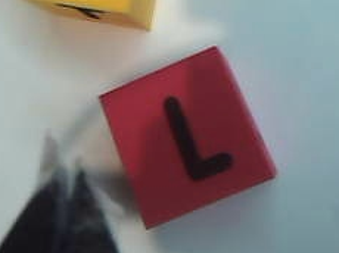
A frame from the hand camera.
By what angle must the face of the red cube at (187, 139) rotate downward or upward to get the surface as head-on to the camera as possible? 0 degrees
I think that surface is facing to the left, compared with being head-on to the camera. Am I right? yes
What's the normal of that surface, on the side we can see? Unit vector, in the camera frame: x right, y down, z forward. x=-0.18, y=-0.02, z=-0.98
